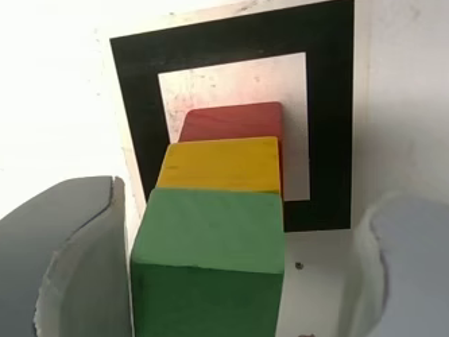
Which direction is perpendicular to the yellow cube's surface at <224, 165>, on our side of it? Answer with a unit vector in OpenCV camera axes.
x=-0.03, y=-0.90, z=-0.43

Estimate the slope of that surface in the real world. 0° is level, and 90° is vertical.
87 degrees.

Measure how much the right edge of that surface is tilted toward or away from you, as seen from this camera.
4 degrees toward.

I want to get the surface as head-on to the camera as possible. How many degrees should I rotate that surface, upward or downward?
Turn it 65 degrees down.

